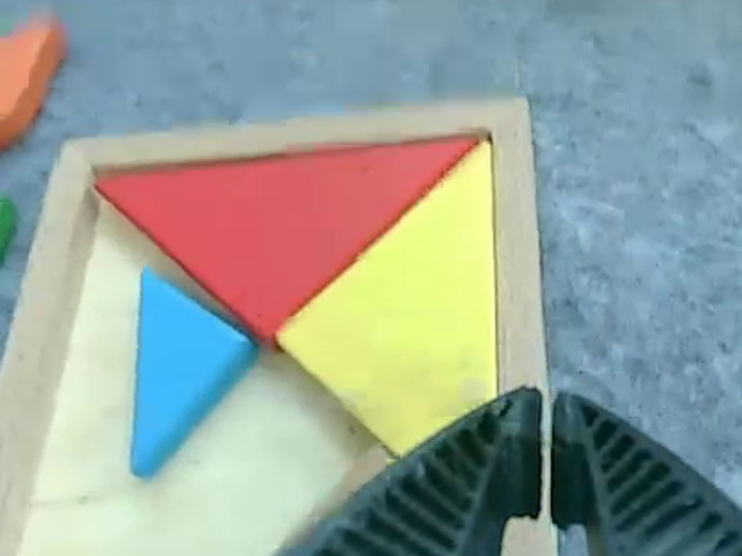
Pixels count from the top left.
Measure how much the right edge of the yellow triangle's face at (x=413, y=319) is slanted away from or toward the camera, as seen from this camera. toward by 14 degrees
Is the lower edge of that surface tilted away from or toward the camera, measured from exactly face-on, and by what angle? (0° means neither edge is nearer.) toward by 25 degrees
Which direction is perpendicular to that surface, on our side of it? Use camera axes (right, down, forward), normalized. [-0.26, -0.46, -0.85]
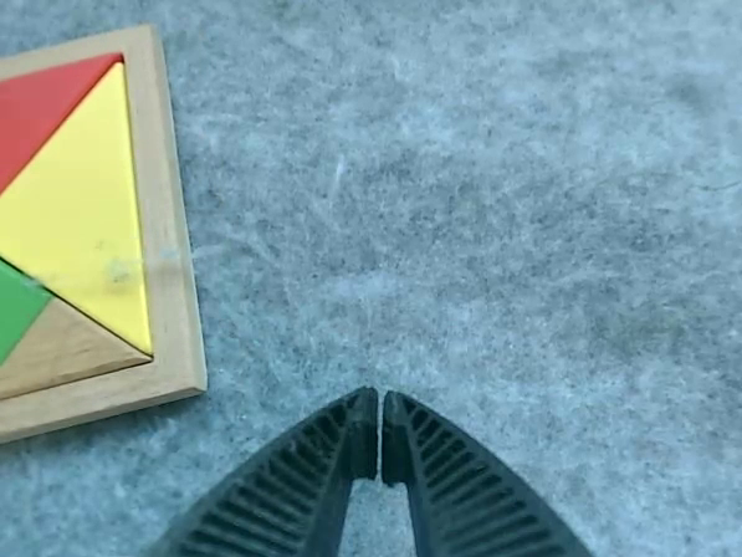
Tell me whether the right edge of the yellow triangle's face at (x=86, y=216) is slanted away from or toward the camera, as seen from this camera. toward
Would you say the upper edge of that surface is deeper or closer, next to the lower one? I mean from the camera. deeper
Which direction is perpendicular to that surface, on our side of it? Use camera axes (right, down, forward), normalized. [-0.11, -0.33, -0.94]
